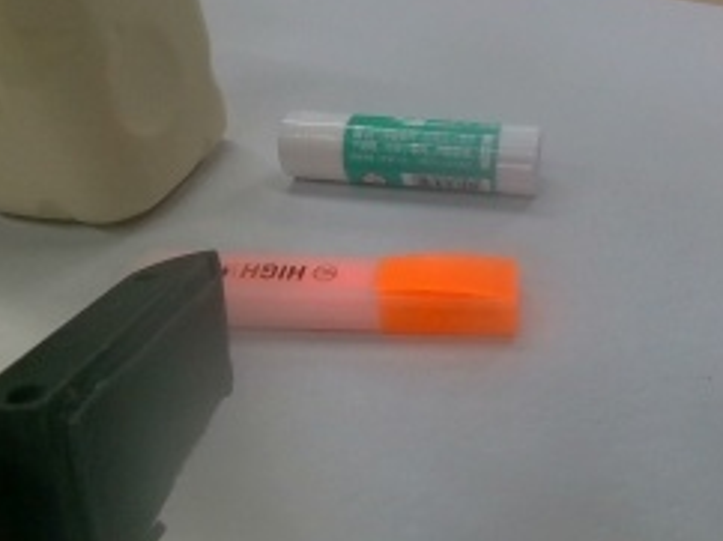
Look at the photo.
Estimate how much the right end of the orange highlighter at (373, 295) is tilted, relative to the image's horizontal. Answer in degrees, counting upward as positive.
-2
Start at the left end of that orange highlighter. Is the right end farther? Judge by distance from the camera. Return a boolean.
false
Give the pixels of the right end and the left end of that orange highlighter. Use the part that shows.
(518, 299) and (220, 291)
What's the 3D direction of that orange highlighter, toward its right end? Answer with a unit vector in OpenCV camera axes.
x=0.98, y=0.03, z=-0.21
